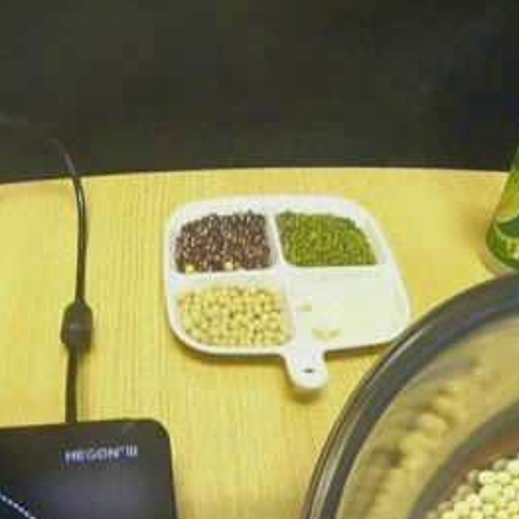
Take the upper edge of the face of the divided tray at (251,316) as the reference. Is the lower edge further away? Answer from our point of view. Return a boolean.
False
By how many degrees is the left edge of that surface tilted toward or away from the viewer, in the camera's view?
Toward by 5°.
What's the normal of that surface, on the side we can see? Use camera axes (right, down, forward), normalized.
[0.07, -0.75, -0.66]
